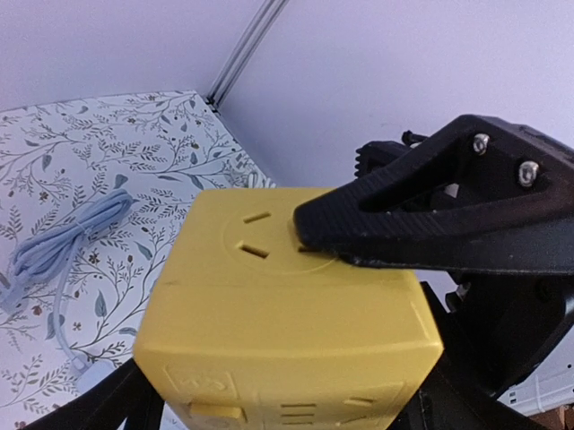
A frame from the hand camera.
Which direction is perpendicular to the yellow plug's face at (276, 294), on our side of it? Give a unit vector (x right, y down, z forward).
(-0.02, -0.80, -0.59)

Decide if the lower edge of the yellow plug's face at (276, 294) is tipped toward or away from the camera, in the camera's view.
Toward

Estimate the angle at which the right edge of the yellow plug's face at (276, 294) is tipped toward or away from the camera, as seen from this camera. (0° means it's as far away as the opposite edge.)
3 deg toward

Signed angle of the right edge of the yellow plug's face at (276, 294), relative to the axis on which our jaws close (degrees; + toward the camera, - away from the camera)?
1

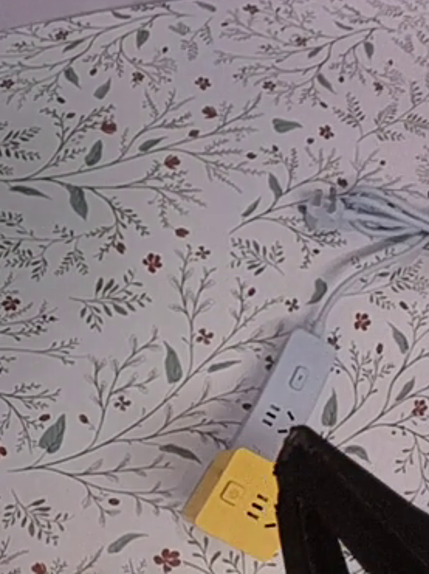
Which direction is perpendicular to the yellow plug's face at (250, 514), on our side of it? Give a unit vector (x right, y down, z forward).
(0.17, -0.34, -0.92)

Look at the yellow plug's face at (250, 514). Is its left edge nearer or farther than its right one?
Nearer

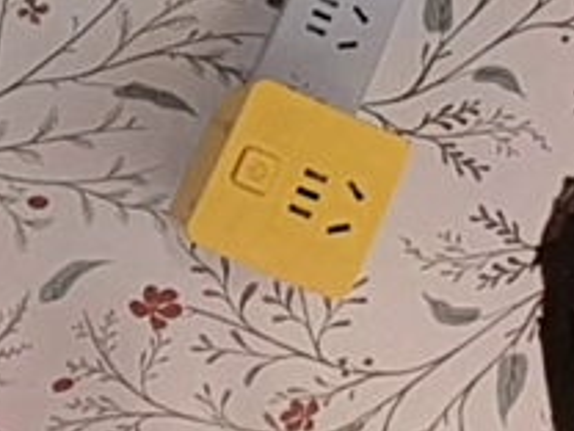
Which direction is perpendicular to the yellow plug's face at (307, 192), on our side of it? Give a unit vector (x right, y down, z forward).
(0.22, 0.07, -0.97)

